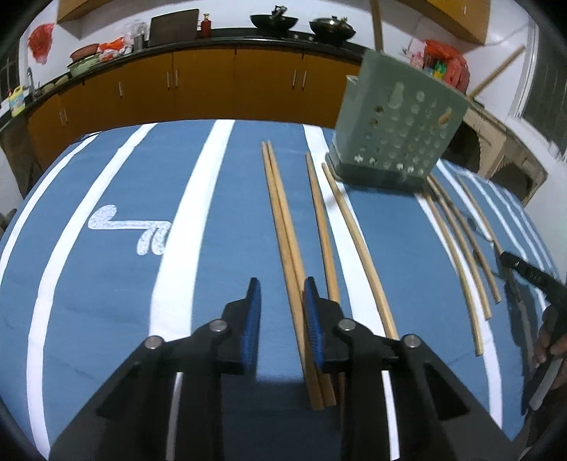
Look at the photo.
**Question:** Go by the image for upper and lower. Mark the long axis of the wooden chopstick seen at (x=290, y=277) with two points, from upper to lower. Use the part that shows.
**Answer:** (x=263, y=142) and (x=317, y=410)

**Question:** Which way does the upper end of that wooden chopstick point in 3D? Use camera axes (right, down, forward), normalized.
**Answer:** (-0.16, -0.77, 0.61)

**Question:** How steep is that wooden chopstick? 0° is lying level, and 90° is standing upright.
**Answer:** 0°

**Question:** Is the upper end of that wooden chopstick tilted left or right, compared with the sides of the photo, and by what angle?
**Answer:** left by 12°

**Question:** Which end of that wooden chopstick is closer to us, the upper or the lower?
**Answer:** lower

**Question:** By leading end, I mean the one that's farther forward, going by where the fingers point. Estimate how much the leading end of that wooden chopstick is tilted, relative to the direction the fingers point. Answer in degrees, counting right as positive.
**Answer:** -11

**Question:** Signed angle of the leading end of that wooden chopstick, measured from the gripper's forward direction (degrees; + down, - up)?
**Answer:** -36

